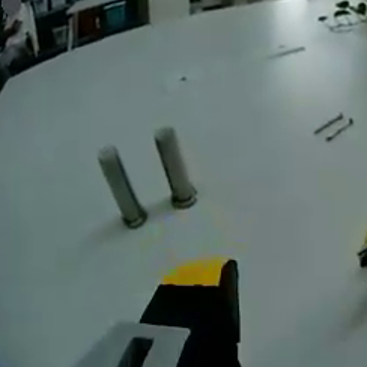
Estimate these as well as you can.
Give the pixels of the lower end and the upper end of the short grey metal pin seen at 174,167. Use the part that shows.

188,206 and 162,128

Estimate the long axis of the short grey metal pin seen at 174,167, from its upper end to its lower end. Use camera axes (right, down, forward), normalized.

[0.28, 0.77, 0.57]

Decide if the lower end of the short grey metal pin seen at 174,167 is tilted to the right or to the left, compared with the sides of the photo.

right

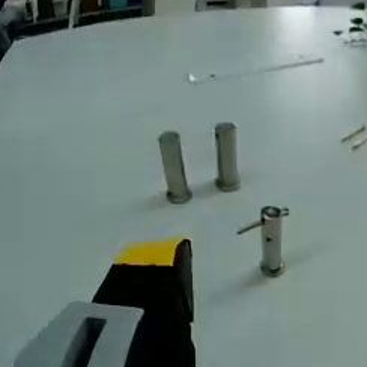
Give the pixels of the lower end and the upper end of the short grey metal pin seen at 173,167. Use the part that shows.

180,203 and 168,131

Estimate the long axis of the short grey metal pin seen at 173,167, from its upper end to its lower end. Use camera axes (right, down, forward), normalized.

[0.12, 0.78, 0.62]

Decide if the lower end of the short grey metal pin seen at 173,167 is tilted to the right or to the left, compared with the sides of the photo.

right

